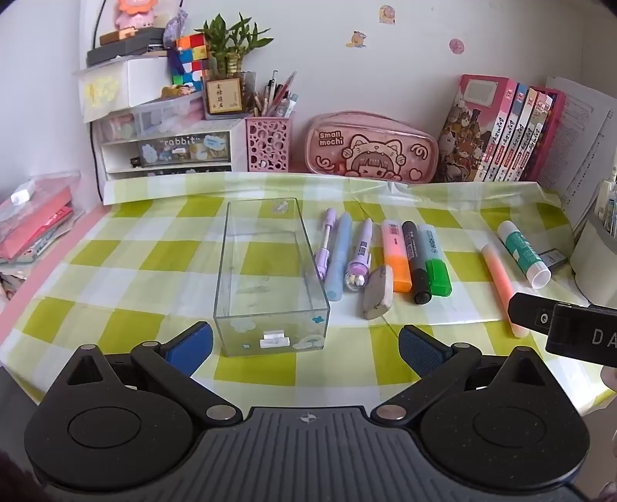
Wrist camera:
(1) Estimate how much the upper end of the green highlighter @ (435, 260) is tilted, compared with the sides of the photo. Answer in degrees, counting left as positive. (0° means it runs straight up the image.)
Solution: 14
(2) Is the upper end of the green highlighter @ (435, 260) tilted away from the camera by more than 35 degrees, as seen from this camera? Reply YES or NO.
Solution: YES
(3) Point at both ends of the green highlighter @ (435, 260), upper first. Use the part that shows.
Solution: (425, 222) and (443, 297)
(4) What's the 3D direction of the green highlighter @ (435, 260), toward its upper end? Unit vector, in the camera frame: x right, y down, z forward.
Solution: [0.20, -0.57, 0.80]
